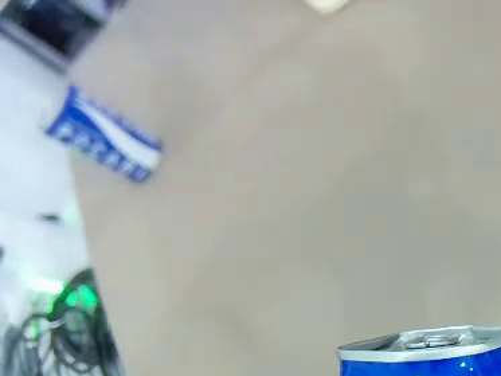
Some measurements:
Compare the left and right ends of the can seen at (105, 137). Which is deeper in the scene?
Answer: Right.
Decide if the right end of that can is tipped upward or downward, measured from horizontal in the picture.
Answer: Down.
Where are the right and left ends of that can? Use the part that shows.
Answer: (156, 168) and (56, 107)
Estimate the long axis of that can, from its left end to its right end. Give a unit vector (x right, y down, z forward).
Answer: [0.60, 0.43, 0.68]
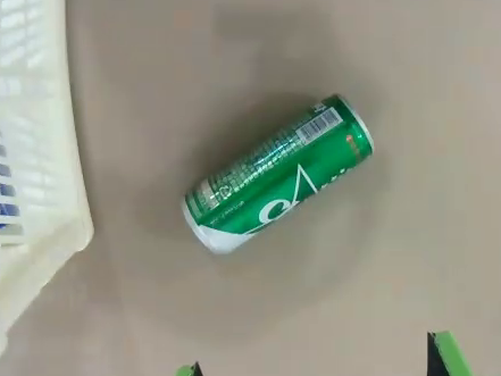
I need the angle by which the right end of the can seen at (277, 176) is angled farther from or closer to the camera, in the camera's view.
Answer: Closer by 2 deg.
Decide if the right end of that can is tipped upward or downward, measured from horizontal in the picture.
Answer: Up.
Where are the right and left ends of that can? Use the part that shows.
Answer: (361, 119) and (194, 234)
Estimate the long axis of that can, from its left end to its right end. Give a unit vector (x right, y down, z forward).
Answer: [0.81, -0.57, -0.11]
